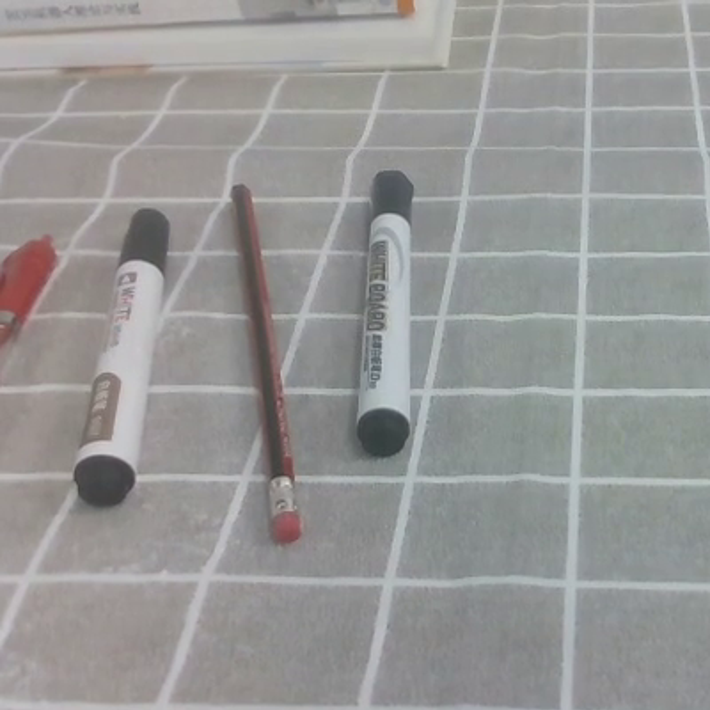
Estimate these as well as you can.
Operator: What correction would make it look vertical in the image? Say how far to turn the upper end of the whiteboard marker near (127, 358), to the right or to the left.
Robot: Turn it left by 9 degrees.
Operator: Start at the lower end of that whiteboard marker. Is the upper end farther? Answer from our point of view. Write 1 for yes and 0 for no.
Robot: 1
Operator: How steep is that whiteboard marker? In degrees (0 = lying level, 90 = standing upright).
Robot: 1 degree.
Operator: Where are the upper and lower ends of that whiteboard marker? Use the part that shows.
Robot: (151, 209) and (103, 506)
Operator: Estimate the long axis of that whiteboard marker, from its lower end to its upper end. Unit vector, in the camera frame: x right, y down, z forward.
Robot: (-0.05, -0.60, 0.80)
